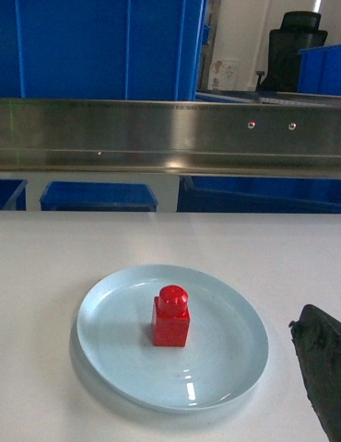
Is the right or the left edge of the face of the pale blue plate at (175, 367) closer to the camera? the left edge
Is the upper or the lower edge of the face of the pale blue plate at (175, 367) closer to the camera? the lower edge
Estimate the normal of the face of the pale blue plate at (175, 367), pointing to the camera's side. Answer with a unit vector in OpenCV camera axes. [0.08, -0.86, -0.50]
